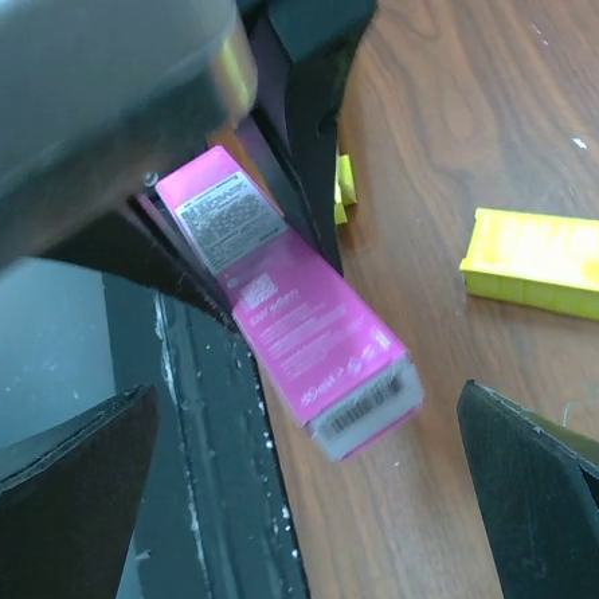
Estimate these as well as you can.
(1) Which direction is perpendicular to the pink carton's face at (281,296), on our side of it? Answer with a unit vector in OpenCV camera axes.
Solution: [-0.35, -0.60, -0.72]
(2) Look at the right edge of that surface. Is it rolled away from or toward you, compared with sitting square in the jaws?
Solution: Toward.
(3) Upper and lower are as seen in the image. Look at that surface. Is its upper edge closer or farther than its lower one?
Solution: Farther.
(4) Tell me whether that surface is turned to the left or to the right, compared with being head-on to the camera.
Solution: Left.
